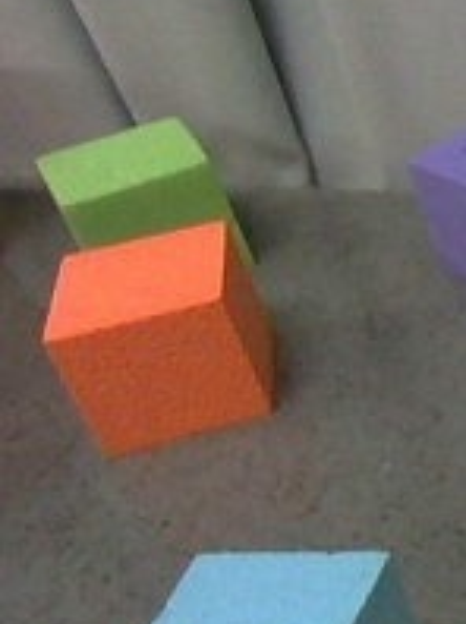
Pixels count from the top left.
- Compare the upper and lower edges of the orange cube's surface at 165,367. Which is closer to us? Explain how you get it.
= Normal (right, down, forward): x=0.01, y=0.55, z=-0.84
Result: Upper.
